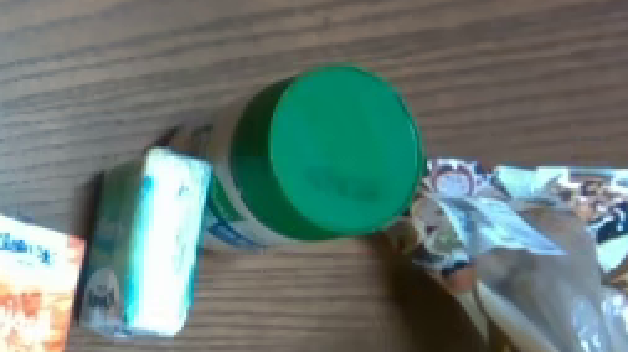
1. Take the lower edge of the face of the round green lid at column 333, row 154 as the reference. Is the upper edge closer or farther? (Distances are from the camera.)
Farther.
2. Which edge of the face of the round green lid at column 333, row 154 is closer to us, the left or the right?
Left.
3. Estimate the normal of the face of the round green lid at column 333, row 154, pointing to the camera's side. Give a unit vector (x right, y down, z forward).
(0.62, -0.16, -0.77)
